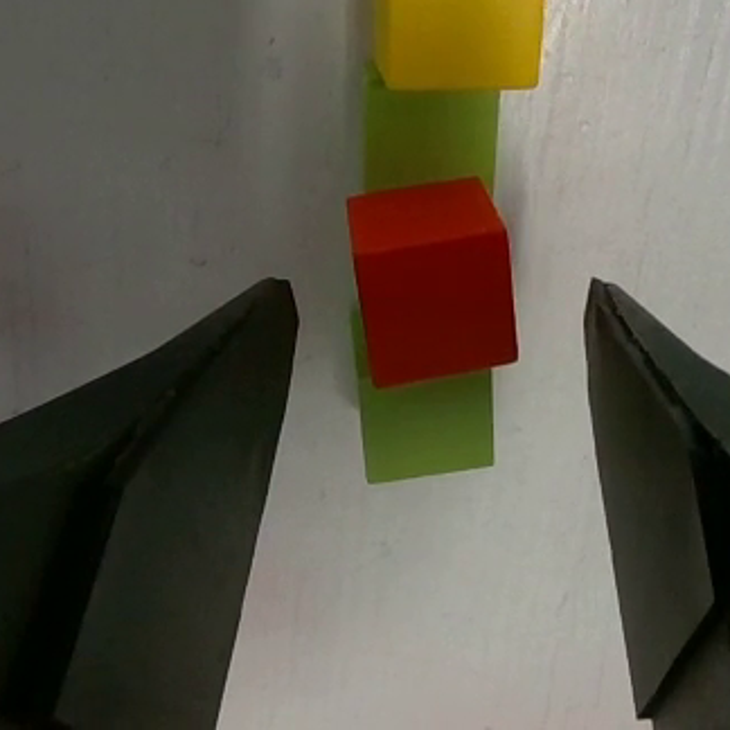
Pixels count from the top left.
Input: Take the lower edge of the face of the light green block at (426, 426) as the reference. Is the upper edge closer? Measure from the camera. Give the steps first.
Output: Normal (right, down, forward): (0.08, 0.54, -0.84)
Result: Yes
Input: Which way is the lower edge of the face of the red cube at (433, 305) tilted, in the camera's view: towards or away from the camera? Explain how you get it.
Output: Normal (right, down, forward): (0.08, 0.50, -0.86)
Result: Away from the camera
